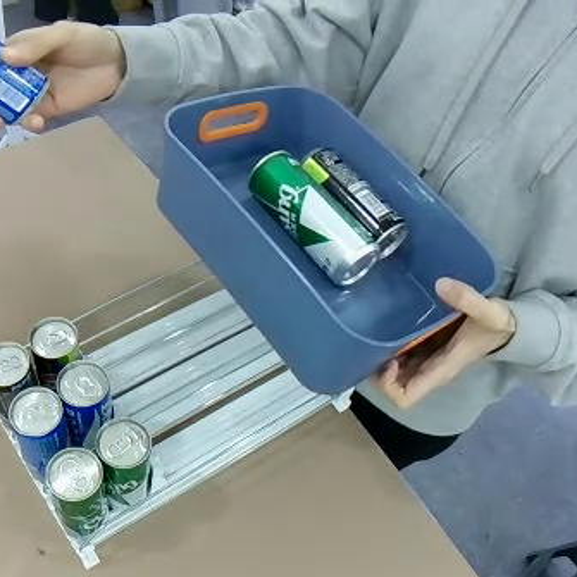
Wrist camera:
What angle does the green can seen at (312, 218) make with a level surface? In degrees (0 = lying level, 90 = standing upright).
3 degrees
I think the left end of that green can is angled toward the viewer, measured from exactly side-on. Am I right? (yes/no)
no
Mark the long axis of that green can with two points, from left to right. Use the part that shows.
(257, 164) and (366, 273)
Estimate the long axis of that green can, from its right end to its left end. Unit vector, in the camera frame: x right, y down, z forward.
x=-0.64, y=-0.70, z=0.32
